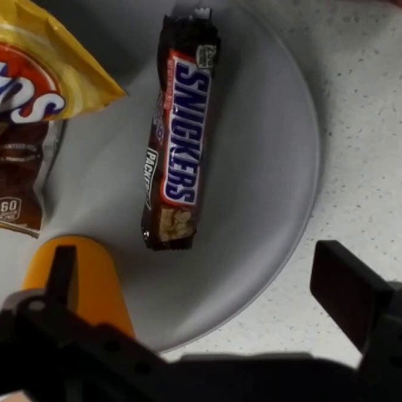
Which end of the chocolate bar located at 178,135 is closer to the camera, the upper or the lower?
upper
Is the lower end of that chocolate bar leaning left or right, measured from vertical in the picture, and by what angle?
5 deg left
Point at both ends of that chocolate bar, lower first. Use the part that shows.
167,251 and 189,7
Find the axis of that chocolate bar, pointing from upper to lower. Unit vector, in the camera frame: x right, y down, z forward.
[-0.11, 0.88, 0.47]
